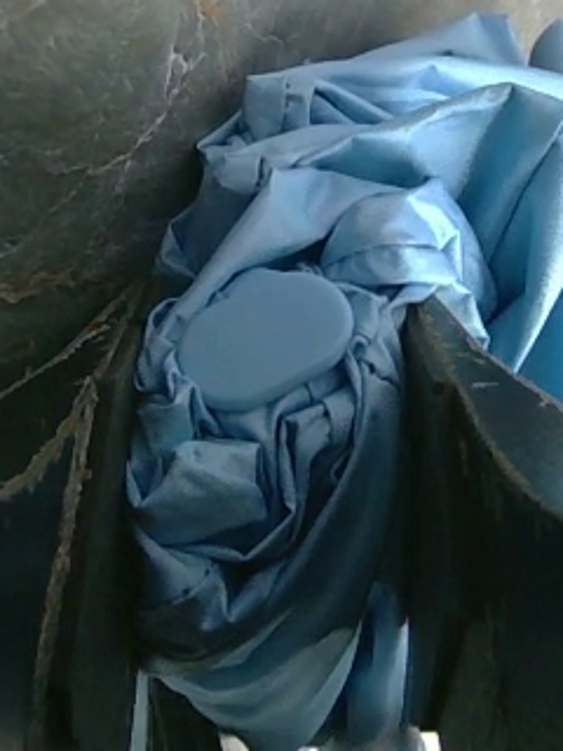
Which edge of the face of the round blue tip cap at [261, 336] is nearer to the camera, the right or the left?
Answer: The right edge
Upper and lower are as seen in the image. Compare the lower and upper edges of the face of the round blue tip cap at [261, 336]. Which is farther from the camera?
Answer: The upper edge
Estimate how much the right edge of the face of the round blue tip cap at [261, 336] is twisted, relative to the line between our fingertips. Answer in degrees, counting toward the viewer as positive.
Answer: 8
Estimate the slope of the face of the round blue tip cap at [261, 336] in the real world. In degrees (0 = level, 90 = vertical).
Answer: 86°
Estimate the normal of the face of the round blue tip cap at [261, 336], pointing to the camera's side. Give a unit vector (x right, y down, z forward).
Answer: (-0.14, -0.44, -0.89)
